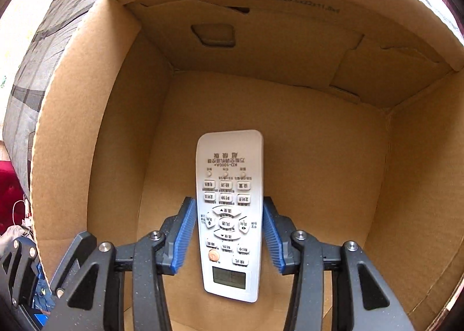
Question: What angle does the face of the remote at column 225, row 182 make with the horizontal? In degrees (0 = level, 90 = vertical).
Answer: 10°

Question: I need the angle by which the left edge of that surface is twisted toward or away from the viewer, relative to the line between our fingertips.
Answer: Away from the viewer by 22°

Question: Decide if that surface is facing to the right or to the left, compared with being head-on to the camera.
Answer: To the left

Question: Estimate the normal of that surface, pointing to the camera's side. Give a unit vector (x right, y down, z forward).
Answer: (-0.35, -0.04, -0.94)

